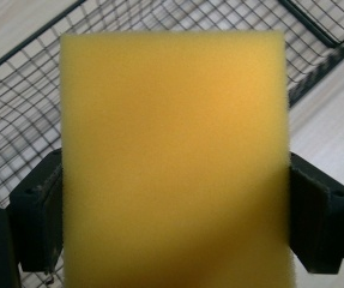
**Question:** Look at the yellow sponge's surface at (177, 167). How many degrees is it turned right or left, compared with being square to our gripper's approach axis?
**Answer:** 1° right

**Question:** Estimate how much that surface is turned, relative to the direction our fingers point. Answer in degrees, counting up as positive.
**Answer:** 16

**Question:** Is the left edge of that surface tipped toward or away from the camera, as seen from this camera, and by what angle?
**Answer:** 8° toward the camera

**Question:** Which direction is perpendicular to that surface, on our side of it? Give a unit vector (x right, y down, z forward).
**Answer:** [0.11, 0.02, -0.99]

